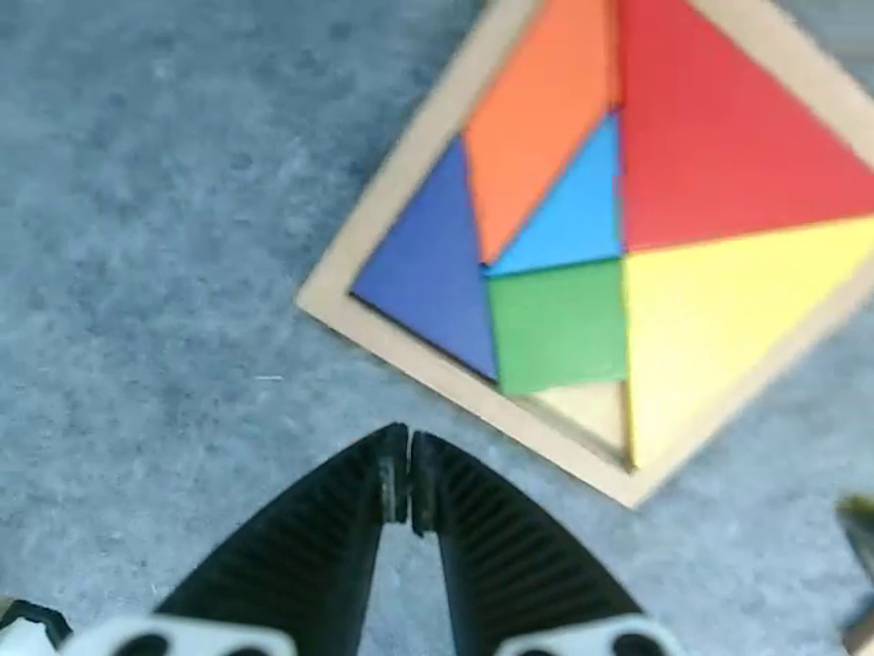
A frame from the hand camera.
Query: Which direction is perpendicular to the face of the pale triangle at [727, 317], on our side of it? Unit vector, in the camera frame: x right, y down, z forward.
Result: (-0.02, 0.45, -0.89)
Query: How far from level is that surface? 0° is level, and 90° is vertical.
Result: 2°
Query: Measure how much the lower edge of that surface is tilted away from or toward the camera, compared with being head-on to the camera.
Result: 28° away
